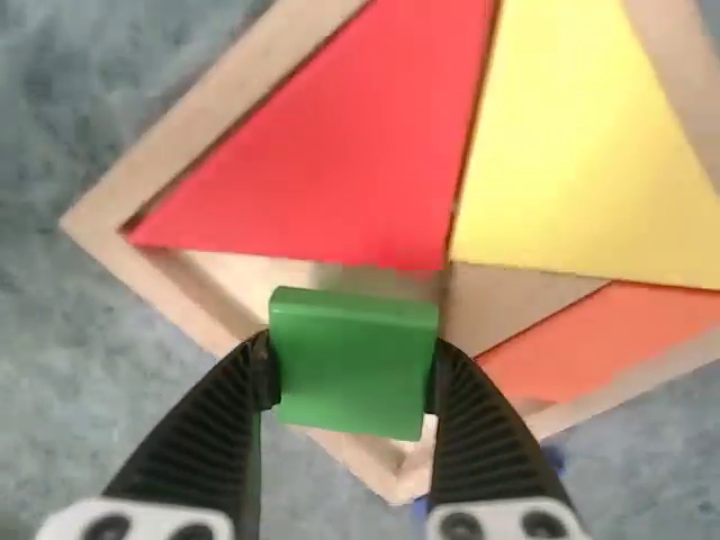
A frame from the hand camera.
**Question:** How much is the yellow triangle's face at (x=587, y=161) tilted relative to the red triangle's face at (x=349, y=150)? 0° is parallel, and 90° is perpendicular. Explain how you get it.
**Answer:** Normal (right, down, forward): [-0.03, 0.48, -0.88]
Other normal: [-0.07, 0.49, -0.87]
Result: 2°

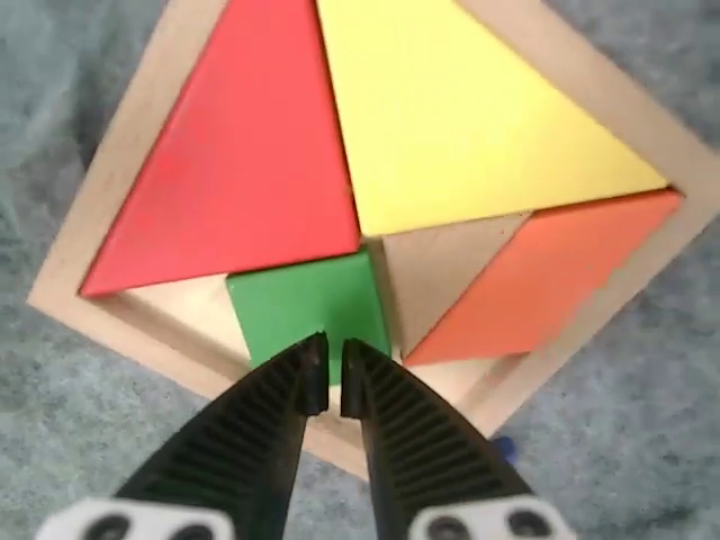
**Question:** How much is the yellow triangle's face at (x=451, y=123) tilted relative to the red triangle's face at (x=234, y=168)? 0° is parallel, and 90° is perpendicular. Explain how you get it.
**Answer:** Normal (right, down, forward): [0.00, 0.38, -0.93]
Other normal: [-0.05, 0.40, -0.92]
Result: 3°

